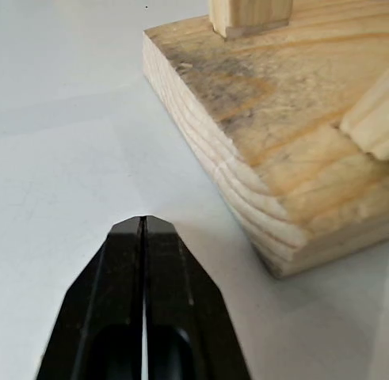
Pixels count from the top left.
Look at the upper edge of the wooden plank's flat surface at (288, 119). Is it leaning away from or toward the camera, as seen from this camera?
away from the camera

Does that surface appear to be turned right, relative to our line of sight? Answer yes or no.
yes

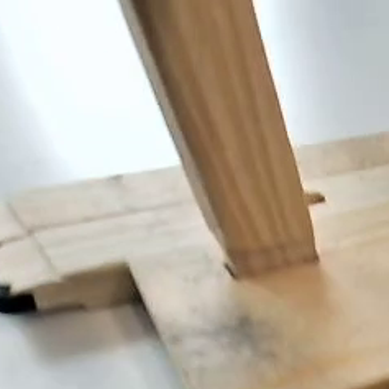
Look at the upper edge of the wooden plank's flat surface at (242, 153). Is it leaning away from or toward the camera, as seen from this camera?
toward the camera

